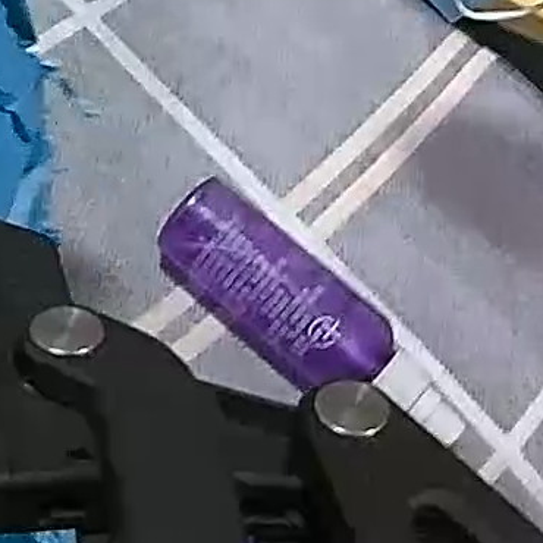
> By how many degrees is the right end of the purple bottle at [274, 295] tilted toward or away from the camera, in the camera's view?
4 degrees toward the camera.
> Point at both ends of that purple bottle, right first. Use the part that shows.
[373, 382] and [174, 207]
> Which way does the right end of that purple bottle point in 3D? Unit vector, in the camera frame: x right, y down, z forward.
(0.75, 0.66, -0.09)
